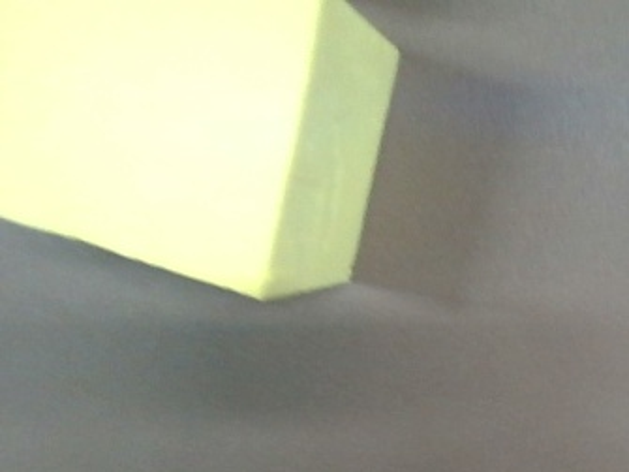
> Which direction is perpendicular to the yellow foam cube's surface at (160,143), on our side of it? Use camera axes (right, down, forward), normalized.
(-0.32, 0.04, -0.95)
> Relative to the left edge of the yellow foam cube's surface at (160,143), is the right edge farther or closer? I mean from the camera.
closer
